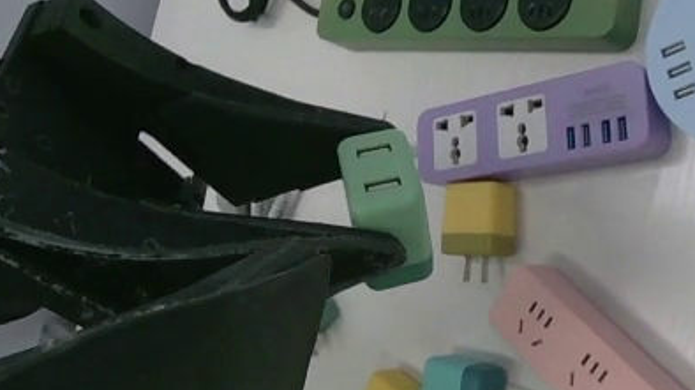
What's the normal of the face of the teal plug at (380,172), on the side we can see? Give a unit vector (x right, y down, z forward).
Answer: [-0.20, -0.66, -0.72]
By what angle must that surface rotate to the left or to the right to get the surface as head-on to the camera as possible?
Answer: turn it to the right by 13°
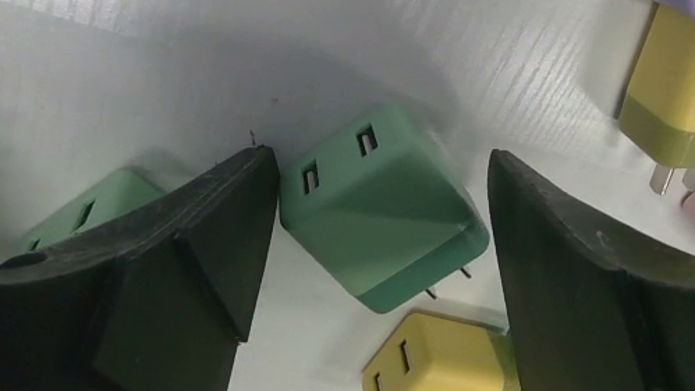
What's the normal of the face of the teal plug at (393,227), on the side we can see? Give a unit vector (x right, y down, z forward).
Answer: [0.06, 0.61, -0.79]
